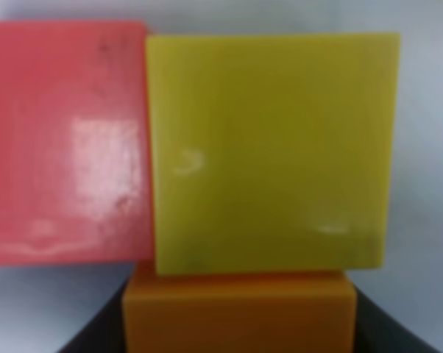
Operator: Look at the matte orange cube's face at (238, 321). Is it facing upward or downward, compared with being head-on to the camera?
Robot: Downward.
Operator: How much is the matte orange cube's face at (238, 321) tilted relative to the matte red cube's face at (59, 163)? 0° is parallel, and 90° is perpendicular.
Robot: 9 degrees.
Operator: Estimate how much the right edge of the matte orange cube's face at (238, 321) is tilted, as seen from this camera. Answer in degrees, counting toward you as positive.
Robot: -5
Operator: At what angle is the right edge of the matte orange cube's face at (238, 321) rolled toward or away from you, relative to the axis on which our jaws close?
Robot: Away from me by 1 degree.
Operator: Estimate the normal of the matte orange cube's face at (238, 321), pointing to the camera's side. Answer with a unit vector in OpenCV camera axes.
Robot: x=0.04, y=0.23, z=-0.97
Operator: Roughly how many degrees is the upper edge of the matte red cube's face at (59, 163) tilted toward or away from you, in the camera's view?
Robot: Toward me by 7 degrees.
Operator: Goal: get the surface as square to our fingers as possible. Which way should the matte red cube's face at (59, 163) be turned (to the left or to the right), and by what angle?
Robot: Turn it to the right by 6 degrees.
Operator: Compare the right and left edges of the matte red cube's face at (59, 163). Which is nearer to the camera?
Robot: The right edge.
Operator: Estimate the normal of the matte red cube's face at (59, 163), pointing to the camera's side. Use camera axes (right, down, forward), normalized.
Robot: x=-0.08, y=0.14, z=-0.99
